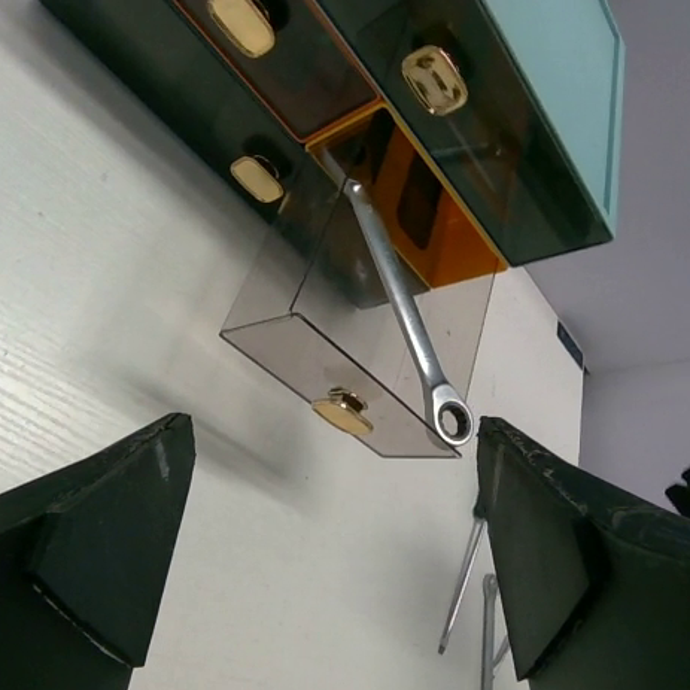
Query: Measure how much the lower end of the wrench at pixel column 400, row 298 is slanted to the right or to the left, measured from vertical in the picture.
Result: 22 deg right
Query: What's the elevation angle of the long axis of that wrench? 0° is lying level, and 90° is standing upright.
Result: 13 deg
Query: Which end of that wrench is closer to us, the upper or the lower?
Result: Lower
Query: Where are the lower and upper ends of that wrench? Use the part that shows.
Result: column 460, row 445 and column 337, row 145
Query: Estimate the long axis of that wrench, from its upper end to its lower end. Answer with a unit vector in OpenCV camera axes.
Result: [0.36, 0.92, -0.18]
